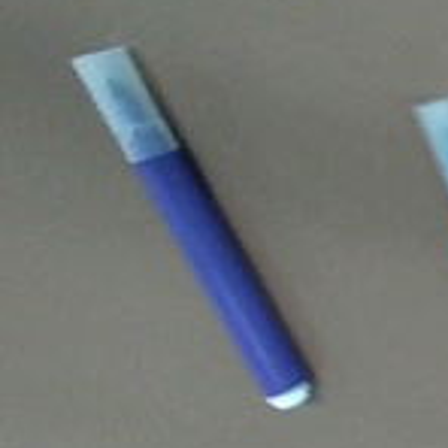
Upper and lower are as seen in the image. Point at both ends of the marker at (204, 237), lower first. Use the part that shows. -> (300, 404) and (96, 52)
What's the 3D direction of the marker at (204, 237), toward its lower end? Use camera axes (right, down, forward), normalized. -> [0.42, 0.90, 0.10]
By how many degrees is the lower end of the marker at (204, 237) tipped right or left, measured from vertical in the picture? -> 30° right
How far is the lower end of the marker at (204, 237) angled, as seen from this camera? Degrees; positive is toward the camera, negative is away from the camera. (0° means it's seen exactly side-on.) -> -6
